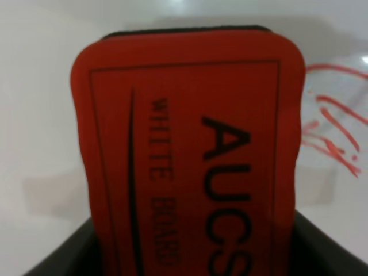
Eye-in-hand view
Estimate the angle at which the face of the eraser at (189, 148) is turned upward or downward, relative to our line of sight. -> 17 deg down.
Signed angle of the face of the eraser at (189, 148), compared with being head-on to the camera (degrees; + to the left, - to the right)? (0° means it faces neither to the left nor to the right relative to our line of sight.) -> 0
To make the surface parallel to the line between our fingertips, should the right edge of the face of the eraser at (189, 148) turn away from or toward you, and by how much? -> Turn it 2 deg away from me.
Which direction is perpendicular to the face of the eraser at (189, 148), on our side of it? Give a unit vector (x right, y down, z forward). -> [-0.01, 0.27, -0.96]
